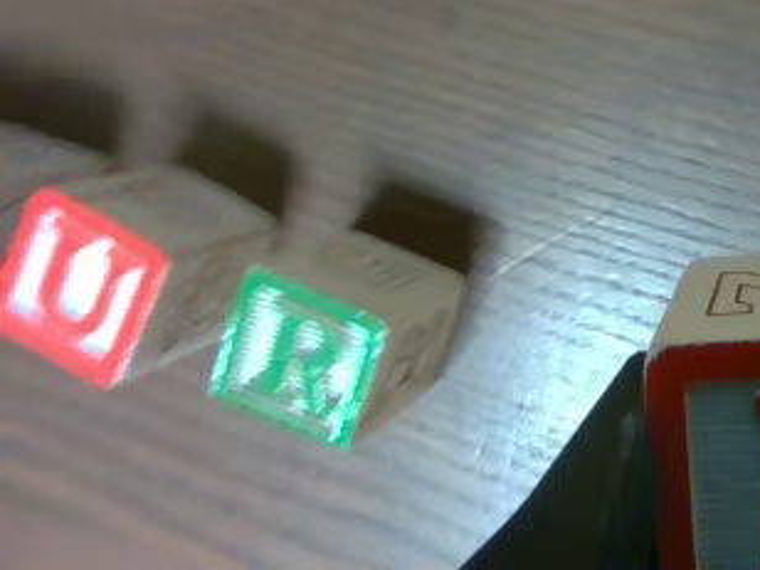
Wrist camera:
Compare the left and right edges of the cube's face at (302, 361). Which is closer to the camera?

Right

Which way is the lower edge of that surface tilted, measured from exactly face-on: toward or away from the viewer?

Away

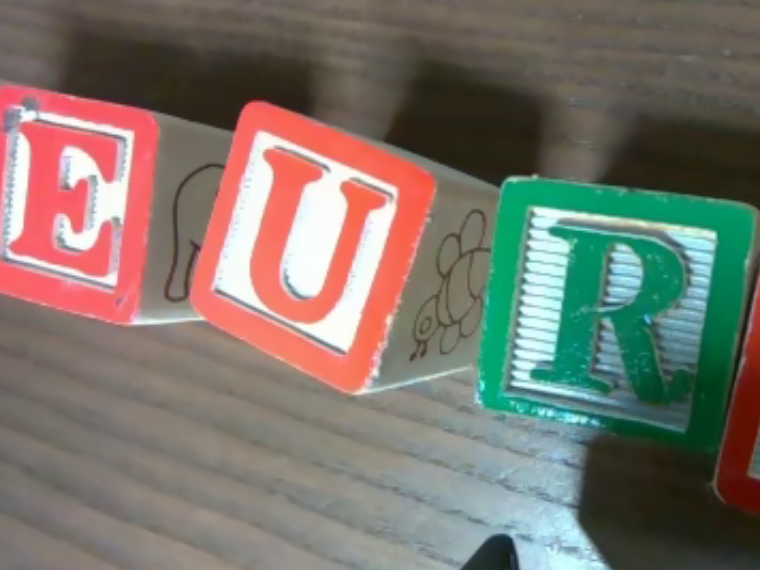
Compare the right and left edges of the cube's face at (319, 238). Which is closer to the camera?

Right

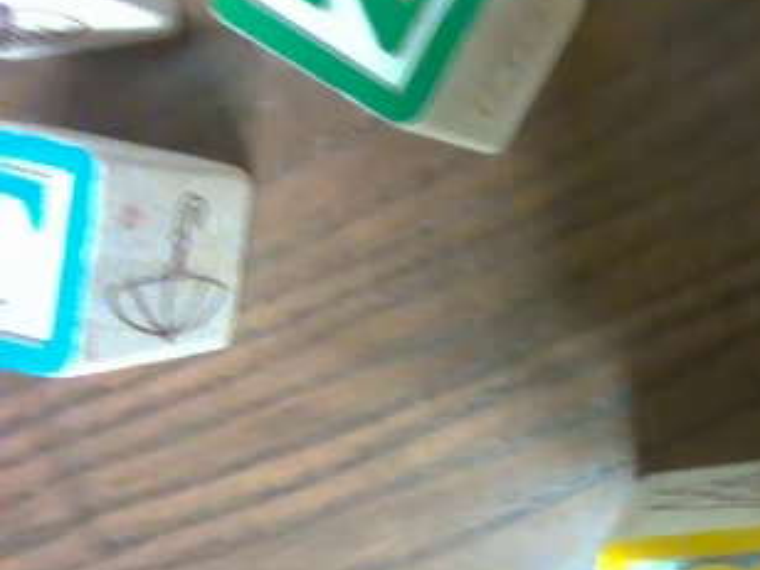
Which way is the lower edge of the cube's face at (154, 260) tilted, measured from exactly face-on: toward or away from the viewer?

Away

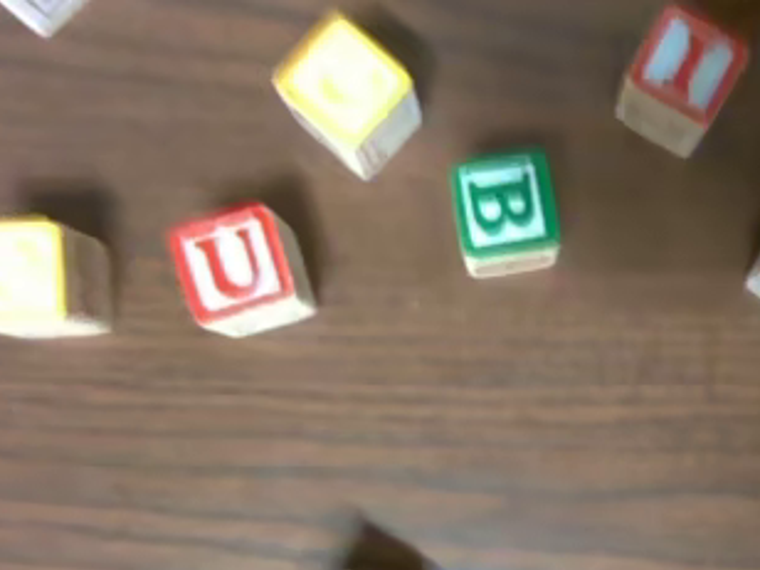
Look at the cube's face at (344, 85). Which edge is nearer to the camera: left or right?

Right

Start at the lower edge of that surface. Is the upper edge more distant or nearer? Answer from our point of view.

More distant

